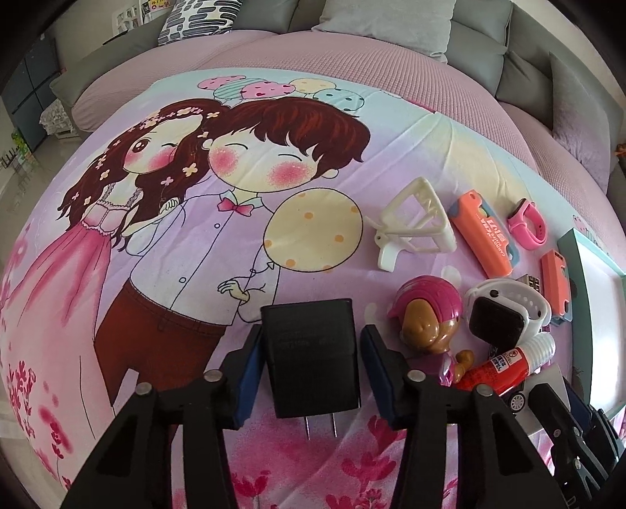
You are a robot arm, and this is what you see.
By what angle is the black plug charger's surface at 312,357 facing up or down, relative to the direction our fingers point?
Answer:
28° up.
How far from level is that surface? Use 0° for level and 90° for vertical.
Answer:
11°.
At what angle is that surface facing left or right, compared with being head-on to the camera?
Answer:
0°.
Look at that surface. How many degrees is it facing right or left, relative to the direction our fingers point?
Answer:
1° left.
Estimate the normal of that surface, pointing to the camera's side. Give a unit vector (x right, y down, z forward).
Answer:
(0.00, -0.27, -0.96)
